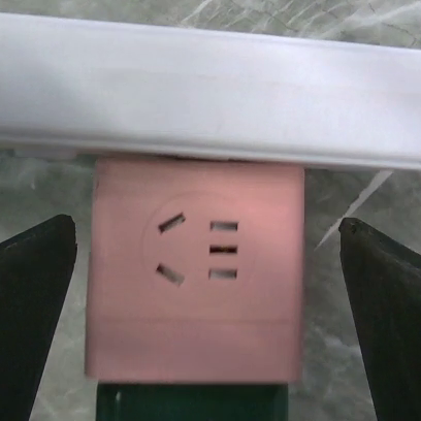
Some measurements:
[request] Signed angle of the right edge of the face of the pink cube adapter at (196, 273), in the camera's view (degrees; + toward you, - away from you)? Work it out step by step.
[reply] Normal (right, down, forward): x=0.00, y=0.02, z=-1.00
Result: 2
